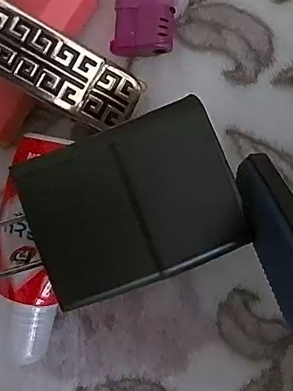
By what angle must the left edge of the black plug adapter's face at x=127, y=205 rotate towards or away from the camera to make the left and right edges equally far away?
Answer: Turn it away from the camera by 3 deg
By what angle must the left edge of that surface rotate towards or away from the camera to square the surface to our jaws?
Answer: 0 deg
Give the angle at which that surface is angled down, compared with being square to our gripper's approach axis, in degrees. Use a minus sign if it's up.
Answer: -36
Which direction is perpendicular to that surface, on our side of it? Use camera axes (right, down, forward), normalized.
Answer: x=0.10, y=-0.03, z=-0.99
